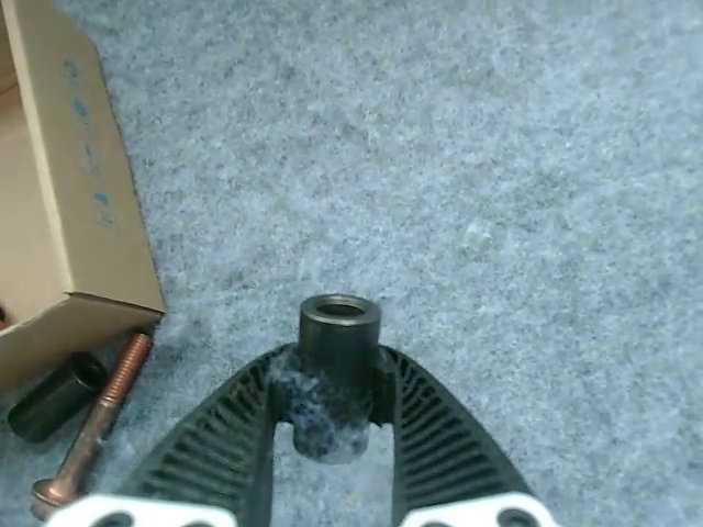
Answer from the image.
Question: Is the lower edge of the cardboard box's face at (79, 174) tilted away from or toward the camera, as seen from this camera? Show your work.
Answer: Normal (right, down, forward): (0.90, -0.42, -0.15)
Result: toward

